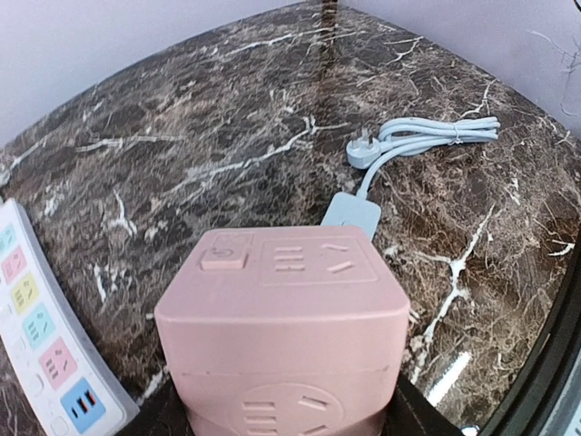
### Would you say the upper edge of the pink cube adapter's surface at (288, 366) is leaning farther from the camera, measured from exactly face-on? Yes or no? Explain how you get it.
Normal (right, down, forward): (0.00, 0.23, -0.97)
Result: no

